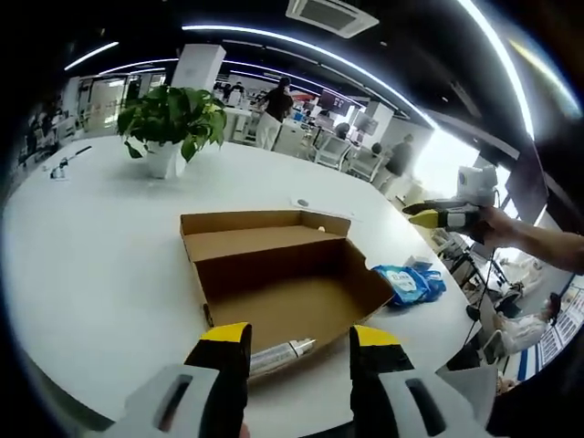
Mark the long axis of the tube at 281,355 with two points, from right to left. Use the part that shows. 315,340 and 246,368
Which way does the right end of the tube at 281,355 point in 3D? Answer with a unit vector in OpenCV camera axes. (0.82, 0.01, 0.58)
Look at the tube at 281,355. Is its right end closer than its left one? No
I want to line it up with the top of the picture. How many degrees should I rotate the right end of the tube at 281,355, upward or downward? Turn it down by 22°
